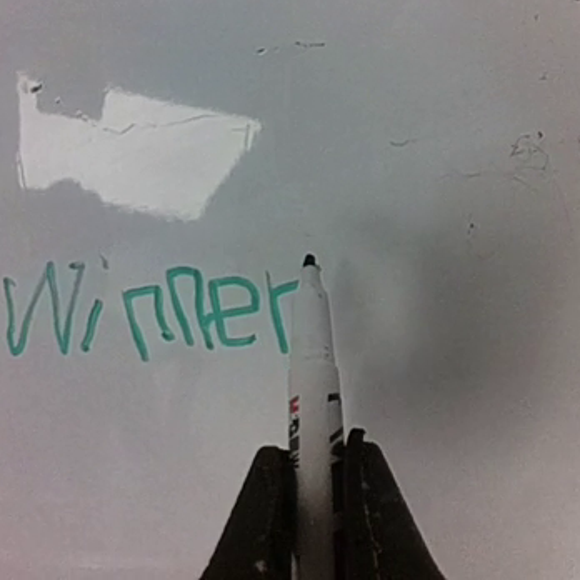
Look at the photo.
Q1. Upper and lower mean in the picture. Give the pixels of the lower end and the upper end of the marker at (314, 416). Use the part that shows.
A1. (316, 579) and (313, 254)

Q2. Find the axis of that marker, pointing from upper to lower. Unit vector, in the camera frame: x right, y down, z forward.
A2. x=-0.03, y=0.52, z=-0.85

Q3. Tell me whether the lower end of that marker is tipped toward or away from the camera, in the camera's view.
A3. Toward

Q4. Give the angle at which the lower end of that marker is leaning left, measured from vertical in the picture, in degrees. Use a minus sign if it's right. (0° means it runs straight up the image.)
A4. -1

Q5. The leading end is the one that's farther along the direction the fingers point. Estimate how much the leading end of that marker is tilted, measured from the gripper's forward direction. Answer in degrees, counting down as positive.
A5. 5

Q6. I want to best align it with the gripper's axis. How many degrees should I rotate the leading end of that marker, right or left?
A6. 0 degrees

